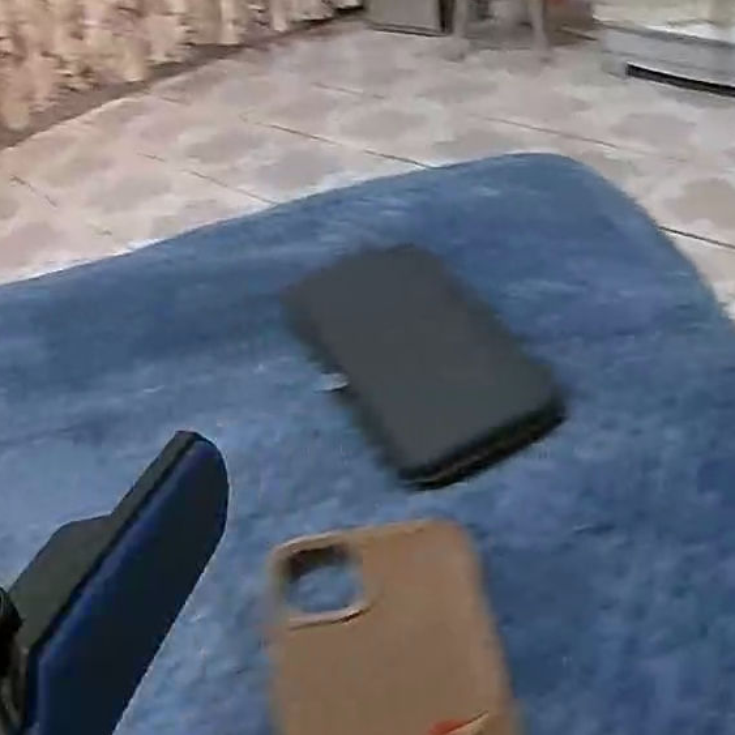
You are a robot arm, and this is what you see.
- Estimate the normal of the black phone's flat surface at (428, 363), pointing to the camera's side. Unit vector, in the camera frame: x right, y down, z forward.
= x=-0.19, y=-0.73, z=-0.66
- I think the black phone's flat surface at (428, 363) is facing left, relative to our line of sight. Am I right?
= yes
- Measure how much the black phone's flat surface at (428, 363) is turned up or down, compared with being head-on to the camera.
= 48° up
